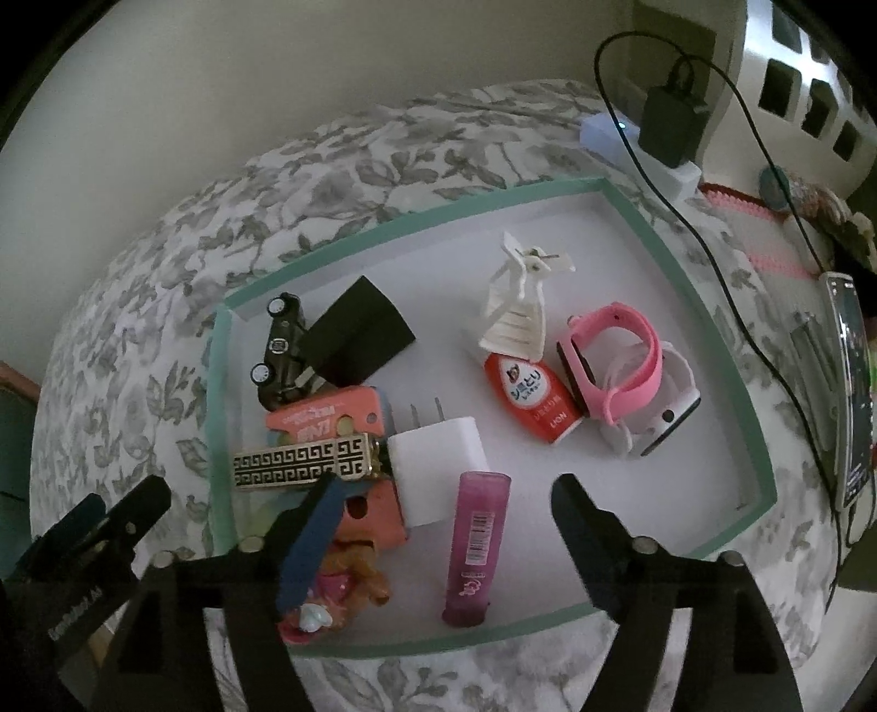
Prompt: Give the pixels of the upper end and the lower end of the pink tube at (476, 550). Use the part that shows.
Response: (489, 471) and (460, 628)

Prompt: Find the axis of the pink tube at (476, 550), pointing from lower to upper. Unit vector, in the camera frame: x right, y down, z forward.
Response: x=0.10, y=-0.99, z=-0.07

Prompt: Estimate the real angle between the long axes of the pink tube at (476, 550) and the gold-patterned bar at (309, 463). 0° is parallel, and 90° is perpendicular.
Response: 71°

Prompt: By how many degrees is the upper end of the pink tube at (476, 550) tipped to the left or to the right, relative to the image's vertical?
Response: 10° right

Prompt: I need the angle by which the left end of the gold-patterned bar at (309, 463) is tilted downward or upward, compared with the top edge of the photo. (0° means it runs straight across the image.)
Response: 9° down

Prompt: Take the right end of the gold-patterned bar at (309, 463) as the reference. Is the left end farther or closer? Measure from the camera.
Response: Farther

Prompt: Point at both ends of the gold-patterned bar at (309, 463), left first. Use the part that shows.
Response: (232, 474) and (387, 450)

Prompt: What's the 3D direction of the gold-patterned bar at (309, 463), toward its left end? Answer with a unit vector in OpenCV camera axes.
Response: x=-0.97, y=0.23, z=0.12

